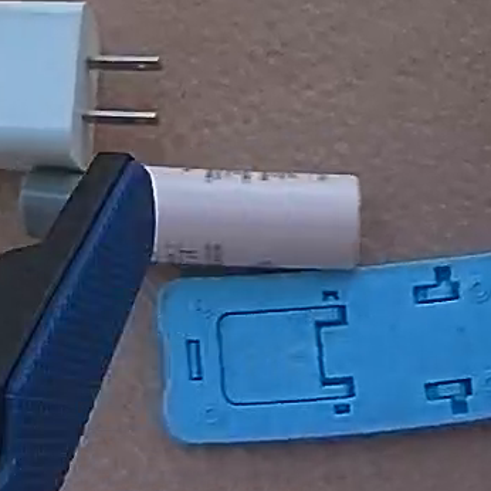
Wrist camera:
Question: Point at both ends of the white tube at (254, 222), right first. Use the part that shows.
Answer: (361, 222) and (148, 219)

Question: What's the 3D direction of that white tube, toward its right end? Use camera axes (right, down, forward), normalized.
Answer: (1.00, 0.00, -0.05)

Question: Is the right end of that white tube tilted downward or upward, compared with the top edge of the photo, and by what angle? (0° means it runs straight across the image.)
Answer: Down by 1 degree.

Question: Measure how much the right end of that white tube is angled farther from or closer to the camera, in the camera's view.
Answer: Closer by 2 degrees.

